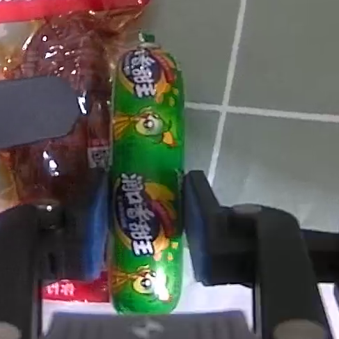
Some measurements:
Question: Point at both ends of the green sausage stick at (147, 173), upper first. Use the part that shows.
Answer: (147, 33) and (148, 313)

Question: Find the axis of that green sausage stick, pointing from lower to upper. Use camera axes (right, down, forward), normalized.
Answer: (-0.01, -0.99, 0.14)

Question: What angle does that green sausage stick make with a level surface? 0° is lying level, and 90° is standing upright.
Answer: 3°

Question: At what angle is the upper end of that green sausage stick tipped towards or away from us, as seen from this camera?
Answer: away from us by 8°

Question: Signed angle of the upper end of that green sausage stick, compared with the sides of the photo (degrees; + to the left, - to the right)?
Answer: 0

